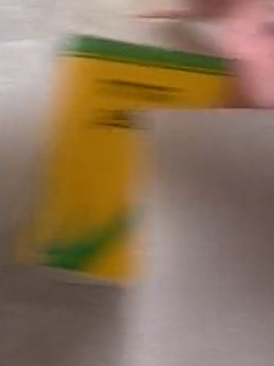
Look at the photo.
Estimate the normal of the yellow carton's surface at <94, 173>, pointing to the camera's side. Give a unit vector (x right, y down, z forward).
[-0.15, -0.09, -0.98]
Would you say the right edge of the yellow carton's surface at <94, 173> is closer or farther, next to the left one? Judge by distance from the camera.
closer
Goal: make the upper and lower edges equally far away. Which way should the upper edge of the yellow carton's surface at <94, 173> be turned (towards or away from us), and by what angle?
turn it 6 degrees towards us
